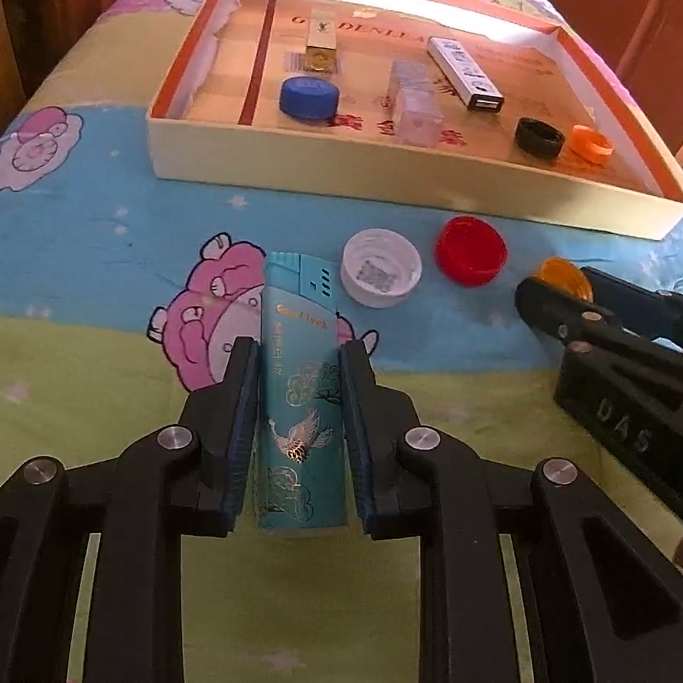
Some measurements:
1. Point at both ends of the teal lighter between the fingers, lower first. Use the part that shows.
(304, 528) and (296, 252)
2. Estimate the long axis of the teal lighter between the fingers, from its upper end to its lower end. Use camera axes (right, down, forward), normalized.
[0.06, 0.95, -0.32]
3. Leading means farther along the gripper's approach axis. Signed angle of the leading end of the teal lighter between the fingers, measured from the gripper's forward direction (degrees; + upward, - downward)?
42
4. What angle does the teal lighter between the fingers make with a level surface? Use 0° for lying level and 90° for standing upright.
6°
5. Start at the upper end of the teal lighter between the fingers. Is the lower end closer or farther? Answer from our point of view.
Closer
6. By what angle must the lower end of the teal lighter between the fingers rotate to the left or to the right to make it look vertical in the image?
Turn it 2° left
